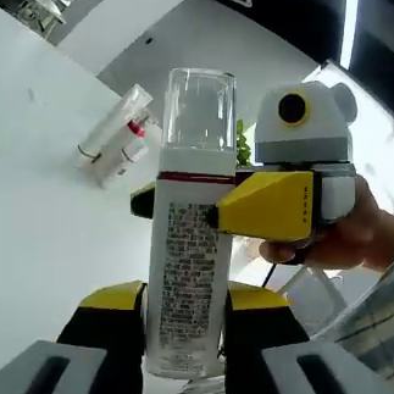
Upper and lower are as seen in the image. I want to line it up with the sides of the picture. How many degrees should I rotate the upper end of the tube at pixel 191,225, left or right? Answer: turn it 5° left
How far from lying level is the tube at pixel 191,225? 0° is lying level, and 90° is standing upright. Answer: 43°
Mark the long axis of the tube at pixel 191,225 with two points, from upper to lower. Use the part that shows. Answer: 202,69 and 176,377
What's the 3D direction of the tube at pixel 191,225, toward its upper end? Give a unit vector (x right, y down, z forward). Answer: x=0.08, y=-1.00, z=0.02
